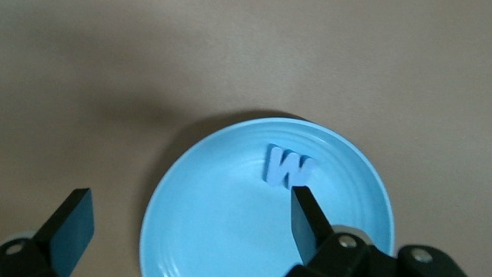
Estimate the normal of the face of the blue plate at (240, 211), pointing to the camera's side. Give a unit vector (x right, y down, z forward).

[0.20, 0.25, -0.95]

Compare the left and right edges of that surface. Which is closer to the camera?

left

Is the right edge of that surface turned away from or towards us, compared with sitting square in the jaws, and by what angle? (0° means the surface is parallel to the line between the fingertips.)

6 degrees away

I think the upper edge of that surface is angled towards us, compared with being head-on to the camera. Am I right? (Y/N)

Y

